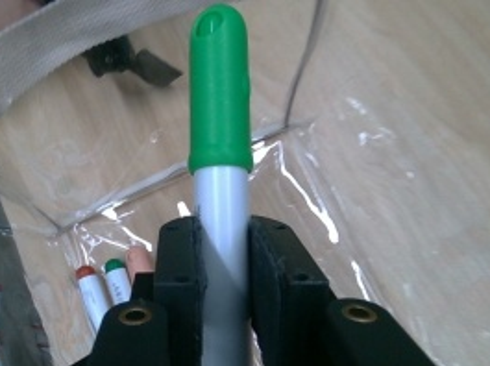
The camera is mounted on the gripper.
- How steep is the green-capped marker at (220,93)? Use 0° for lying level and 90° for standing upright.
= 10 degrees
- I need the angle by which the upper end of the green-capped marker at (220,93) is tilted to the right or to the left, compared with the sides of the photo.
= left by 1 degree
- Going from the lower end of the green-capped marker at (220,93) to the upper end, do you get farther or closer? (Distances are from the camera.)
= farther
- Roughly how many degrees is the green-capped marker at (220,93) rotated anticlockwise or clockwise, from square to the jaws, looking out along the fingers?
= anticlockwise by 1 degree
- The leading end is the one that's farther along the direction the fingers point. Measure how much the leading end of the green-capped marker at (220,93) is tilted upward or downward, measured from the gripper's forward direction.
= up by 66 degrees
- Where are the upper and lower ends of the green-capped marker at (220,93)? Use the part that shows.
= (218,4) and (222,172)
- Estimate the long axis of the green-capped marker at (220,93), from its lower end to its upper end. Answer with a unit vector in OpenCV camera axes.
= (-0.03, -0.98, 0.20)
